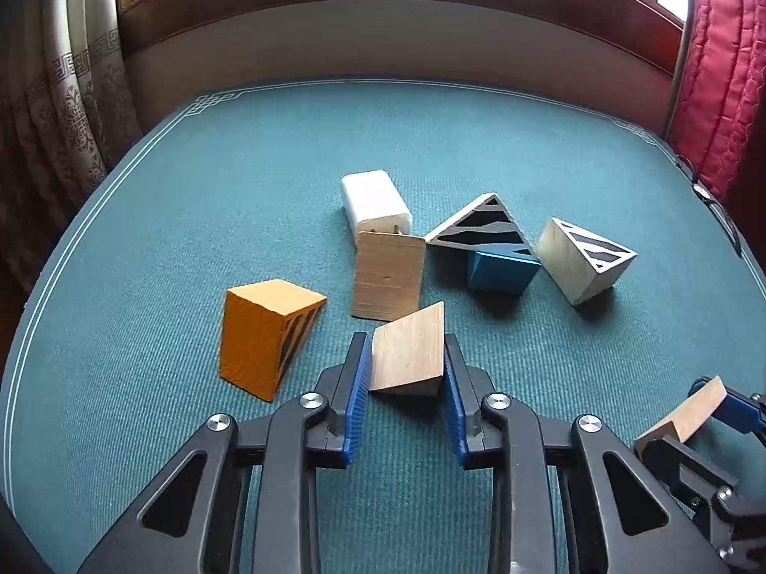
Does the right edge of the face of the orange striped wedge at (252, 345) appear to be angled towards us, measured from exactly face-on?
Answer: Yes
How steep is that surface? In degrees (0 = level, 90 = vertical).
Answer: 45 degrees
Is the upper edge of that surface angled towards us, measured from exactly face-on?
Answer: Yes
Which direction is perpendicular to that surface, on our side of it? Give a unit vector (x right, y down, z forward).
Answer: x=-0.20, y=0.15, z=-0.97
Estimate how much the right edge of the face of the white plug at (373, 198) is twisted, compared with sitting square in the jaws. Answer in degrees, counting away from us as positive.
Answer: 2
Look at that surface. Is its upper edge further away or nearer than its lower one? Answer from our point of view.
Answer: Further away
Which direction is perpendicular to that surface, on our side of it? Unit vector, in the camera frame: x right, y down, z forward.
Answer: x=0.01, y=-0.59, z=-0.81
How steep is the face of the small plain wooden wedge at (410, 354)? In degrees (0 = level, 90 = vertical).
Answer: 44 degrees
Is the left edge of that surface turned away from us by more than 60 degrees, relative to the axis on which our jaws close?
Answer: No
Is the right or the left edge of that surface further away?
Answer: The left edge
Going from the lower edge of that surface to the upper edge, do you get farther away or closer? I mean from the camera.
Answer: Farther away
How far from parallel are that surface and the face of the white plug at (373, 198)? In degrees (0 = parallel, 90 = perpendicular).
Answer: 44 degrees
